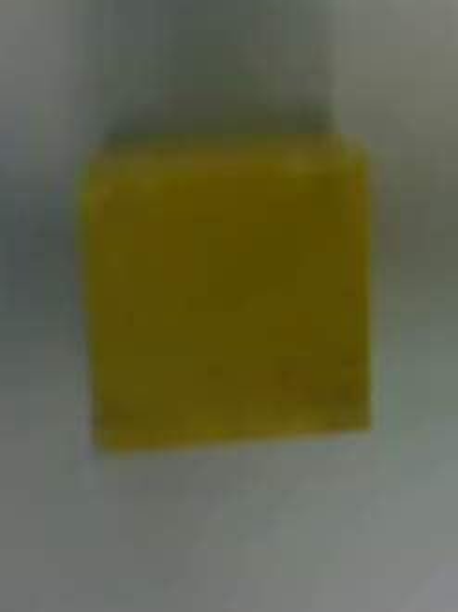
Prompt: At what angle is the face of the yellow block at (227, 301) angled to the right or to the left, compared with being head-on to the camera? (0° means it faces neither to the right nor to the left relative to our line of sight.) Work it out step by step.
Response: Normal (right, down, forward): x=0.05, y=0.18, z=-0.98
Result: 3 degrees to the right

